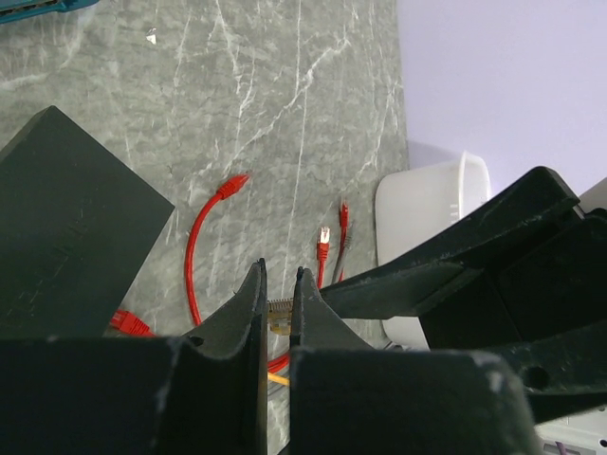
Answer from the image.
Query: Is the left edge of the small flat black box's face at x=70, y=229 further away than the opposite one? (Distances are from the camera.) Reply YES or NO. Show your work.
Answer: Normal (right, down, forward): (0.83, -0.03, -0.56)
Result: NO
